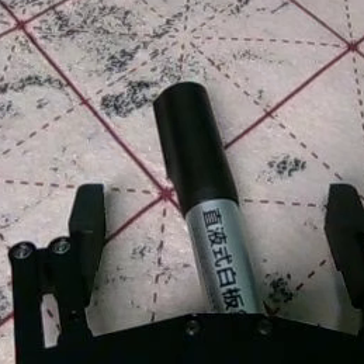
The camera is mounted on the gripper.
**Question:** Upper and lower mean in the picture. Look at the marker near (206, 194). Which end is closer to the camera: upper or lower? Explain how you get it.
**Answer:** Ends: upper (178, 84); lower (237, 318)
Axis, lower to upper (right, down, forward): (-0.21, -0.88, 0.42)
Result: The lower end.

